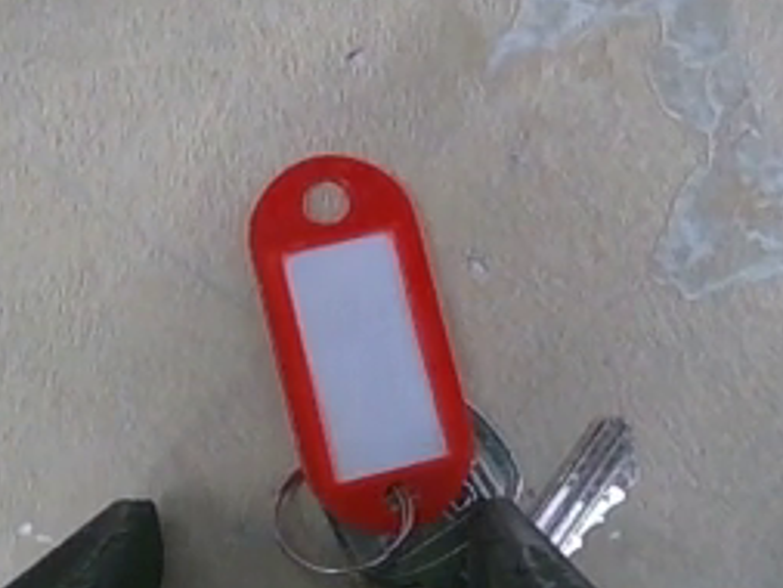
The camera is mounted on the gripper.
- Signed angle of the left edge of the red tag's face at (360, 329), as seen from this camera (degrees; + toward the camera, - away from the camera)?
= 4
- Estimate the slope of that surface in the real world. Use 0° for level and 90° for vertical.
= 6 deg
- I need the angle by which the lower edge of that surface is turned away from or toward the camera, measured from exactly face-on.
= 10 deg toward
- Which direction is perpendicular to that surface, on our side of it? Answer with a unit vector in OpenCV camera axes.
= [0.09, -0.20, -0.97]
